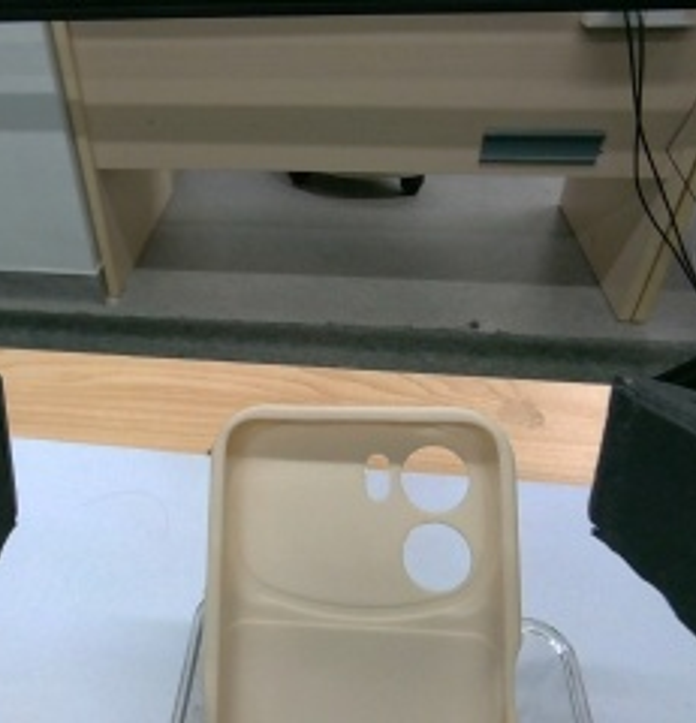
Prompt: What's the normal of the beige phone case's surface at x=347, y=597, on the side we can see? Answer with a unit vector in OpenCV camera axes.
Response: [0.05, -0.26, -0.96]

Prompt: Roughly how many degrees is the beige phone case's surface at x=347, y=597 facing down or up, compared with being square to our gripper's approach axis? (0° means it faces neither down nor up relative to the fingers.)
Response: 33 degrees up

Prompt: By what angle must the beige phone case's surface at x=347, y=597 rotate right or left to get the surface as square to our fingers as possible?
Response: Turn it 7 degrees right

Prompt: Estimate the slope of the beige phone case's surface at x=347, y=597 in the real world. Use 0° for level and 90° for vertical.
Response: 41 degrees

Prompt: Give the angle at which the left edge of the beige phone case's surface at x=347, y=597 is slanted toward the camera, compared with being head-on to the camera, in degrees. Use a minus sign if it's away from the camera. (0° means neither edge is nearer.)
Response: 3

